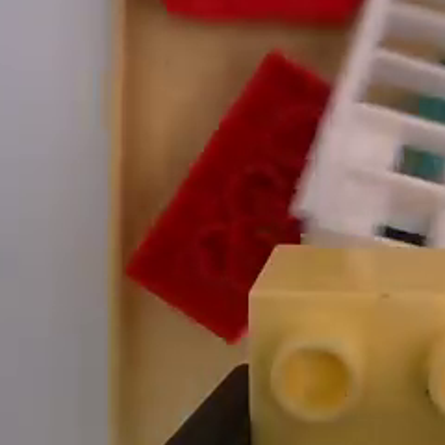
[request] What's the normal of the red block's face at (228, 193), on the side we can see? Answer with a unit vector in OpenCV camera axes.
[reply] [-0.22, -0.01, -0.98]
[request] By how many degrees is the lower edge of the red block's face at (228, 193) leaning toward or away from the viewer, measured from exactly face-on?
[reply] Toward the viewer by 3 degrees.
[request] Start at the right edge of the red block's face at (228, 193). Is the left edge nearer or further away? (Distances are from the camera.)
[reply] Further away.
